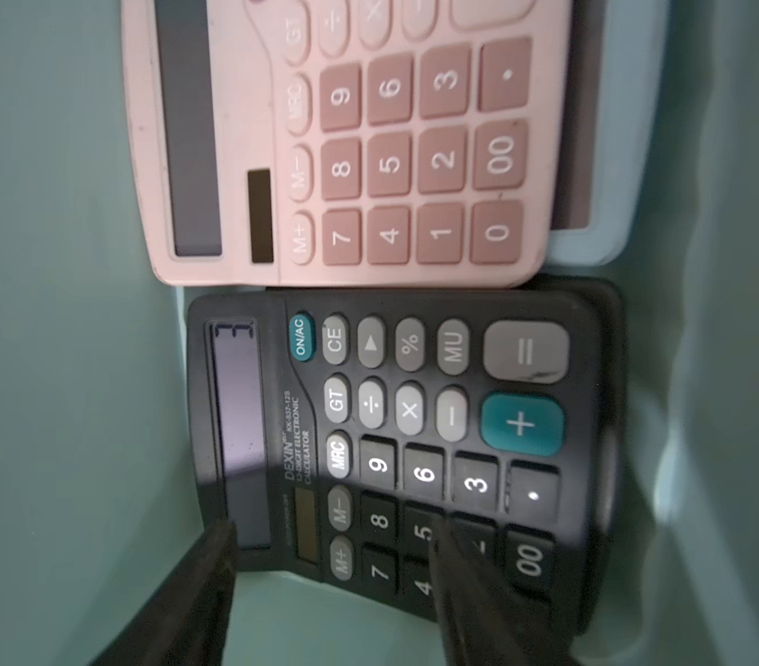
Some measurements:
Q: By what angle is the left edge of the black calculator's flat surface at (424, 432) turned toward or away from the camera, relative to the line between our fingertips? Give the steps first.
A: Normal (right, down, forward): x=-0.28, y=0.19, z=-0.94
Line between the fingertips: x=0.99, y=0.01, z=0.11
Result: 22 degrees away from the camera
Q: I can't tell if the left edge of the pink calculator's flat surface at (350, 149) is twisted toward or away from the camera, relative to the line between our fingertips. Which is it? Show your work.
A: Normal (right, down, forward): x=-0.23, y=0.21, z=-0.95
Line between the fingertips: x=0.99, y=0.01, z=0.11
Result: away from the camera
